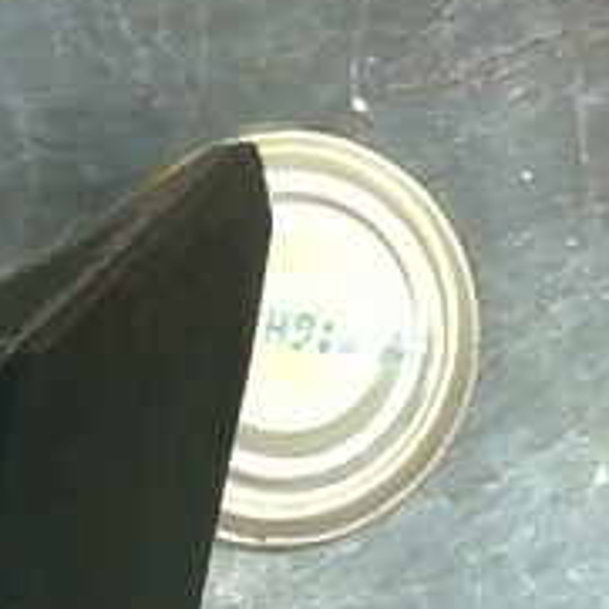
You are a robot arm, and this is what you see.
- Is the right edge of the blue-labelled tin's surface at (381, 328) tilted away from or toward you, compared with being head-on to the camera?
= Away
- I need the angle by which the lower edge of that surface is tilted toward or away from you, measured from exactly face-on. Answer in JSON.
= {"direction": "toward", "degrees": 2}
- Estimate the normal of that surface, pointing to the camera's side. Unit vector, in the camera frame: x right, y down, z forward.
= [0.26, -0.04, -0.96]
